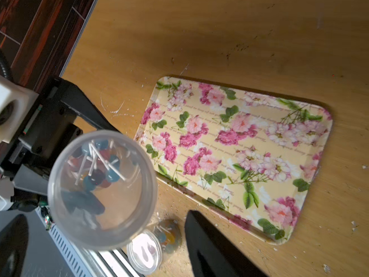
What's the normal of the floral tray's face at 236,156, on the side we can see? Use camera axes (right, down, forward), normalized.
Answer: x=-0.24, y=-0.17, z=-0.96
